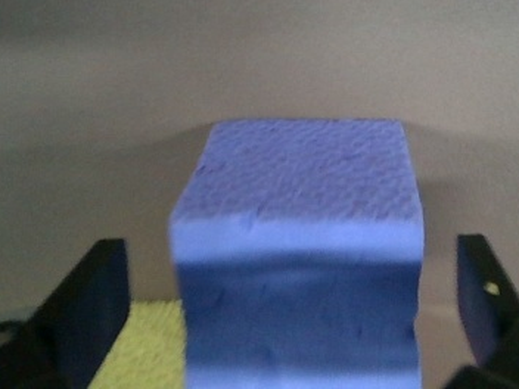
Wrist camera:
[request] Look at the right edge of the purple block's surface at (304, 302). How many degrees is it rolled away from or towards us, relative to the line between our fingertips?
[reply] Towards us by 3°
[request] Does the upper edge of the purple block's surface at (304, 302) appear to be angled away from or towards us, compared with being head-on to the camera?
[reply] Towards us
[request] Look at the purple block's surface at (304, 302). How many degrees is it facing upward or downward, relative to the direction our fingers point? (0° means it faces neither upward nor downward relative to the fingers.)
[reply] Downward by 4°
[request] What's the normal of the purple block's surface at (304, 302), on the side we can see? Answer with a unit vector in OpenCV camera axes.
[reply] x=-0.15, y=0.44, z=-0.89
